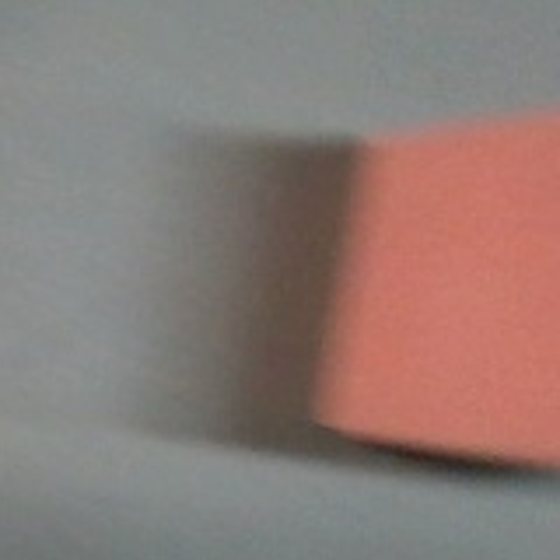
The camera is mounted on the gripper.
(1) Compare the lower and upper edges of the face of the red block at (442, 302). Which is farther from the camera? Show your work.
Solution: Normal (right, down, forward): [-0.81, -0.17, -0.57]
Result: upper
